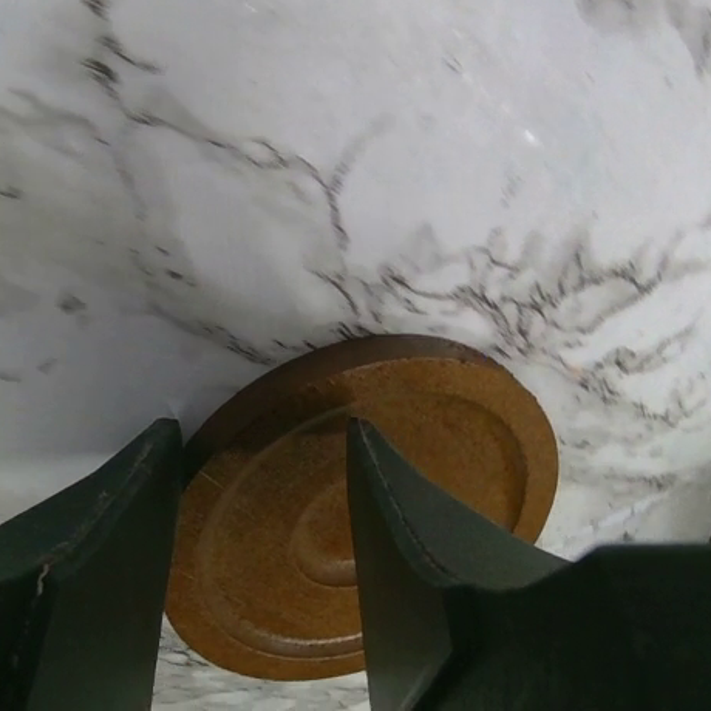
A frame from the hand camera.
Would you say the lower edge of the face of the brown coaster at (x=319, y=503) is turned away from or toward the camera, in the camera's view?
away

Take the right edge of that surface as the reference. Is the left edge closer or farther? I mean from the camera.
closer

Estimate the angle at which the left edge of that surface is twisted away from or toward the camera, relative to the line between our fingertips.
17 deg toward

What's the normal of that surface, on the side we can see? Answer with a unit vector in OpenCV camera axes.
x=0.37, y=0.47, z=-0.80

